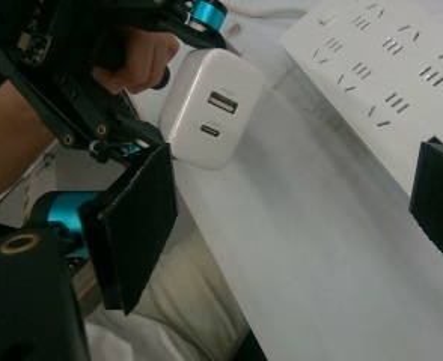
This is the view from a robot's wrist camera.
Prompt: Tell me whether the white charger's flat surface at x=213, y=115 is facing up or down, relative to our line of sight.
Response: Down

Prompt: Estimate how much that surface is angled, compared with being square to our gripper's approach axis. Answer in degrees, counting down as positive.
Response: 4

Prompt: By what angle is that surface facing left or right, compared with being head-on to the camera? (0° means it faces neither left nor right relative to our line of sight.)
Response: 5° right

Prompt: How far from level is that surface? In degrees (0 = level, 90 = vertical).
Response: 68°

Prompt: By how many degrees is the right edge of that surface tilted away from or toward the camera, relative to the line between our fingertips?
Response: 14° away from the camera

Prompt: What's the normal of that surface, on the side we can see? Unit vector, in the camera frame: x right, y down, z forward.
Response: [0.12, 0.37, -0.92]

